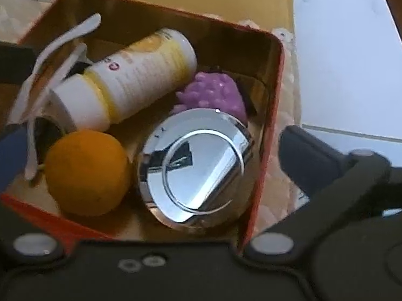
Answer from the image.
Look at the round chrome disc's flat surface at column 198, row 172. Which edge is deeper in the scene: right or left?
right
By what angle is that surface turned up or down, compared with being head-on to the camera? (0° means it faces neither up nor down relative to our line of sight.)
3° down
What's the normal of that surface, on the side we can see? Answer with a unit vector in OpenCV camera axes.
x=0.19, y=0.00, z=-0.98
